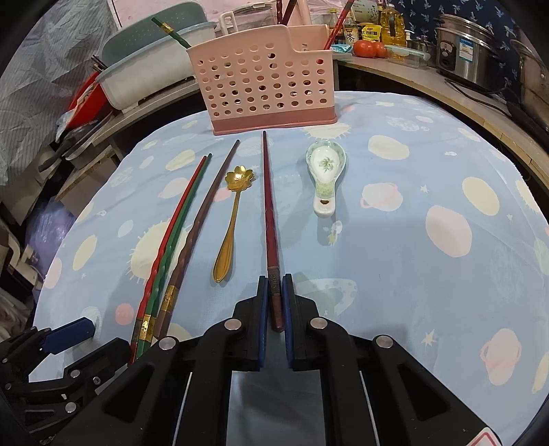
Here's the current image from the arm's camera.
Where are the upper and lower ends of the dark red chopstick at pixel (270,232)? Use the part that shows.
(264,131) and (278,332)
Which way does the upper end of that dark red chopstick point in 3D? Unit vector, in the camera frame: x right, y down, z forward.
(-0.06, -0.73, 0.68)
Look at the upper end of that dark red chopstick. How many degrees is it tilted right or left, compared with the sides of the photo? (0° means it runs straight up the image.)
Left by 4°
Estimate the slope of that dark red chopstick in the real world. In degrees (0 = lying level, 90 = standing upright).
2°
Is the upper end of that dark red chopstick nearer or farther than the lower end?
Farther
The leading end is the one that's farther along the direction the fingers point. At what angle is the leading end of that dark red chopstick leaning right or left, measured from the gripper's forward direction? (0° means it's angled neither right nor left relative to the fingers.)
Left by 5°
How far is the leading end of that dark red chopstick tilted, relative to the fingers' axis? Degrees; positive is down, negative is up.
-34
